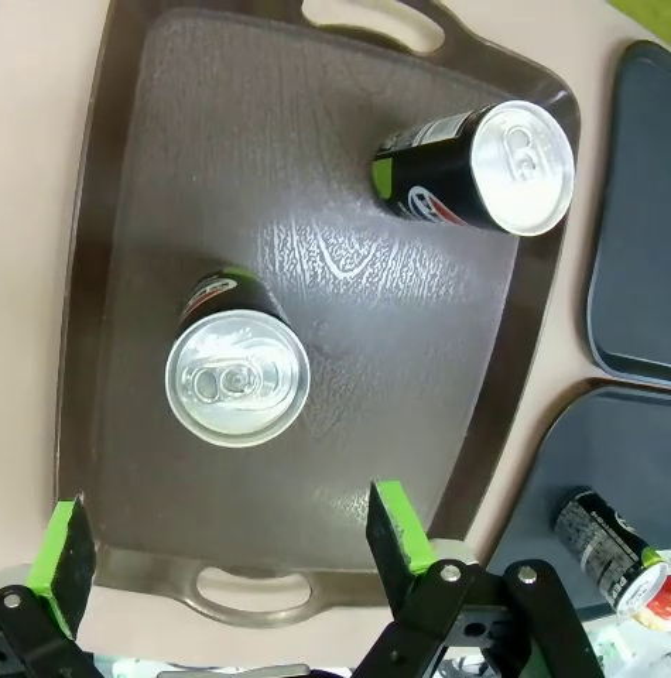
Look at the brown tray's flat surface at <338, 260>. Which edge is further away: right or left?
right

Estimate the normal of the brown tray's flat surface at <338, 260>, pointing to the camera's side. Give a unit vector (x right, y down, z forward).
x=0.23, y=0.28, z=-0.93

